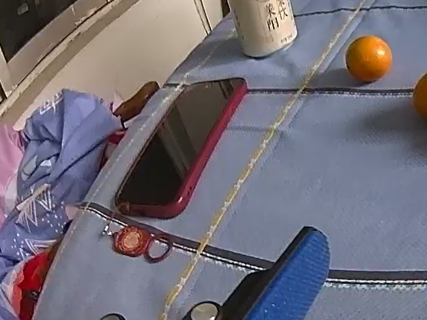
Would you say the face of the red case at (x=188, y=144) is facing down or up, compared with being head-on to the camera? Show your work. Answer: Normal (right, down, forward): x=-0.43, y=-0.72, z=-0.55
Result: Up.
